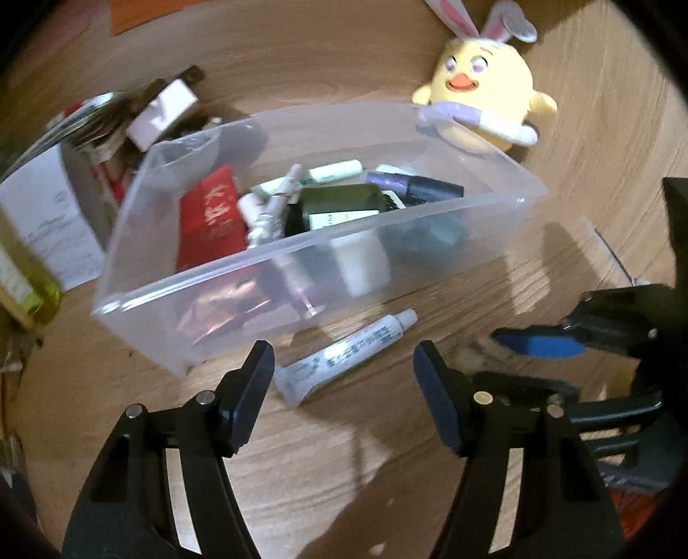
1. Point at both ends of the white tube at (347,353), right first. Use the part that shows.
(414,311) and (279,391)
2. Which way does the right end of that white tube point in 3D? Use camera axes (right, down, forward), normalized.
x=0.85, y=-0.46, z=0.26
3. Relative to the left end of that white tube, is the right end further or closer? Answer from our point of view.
further
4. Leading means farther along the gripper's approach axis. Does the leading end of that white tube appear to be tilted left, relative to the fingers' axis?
no
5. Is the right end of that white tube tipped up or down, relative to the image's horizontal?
up
